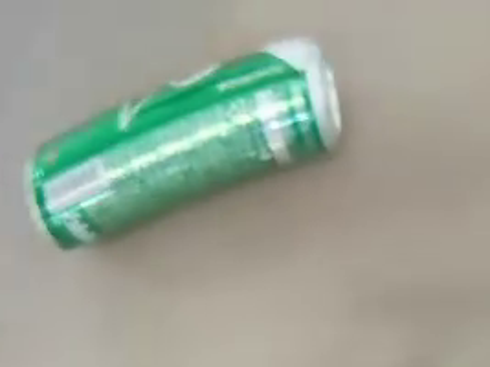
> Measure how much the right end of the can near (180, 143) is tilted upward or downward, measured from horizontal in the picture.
22 degrees upward
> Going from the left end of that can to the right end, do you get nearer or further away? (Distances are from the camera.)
nearer
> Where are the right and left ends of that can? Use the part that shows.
(336, 89) and (31, 214)
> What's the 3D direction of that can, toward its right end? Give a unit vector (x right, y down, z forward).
[0.93, -0.29, -0.22]
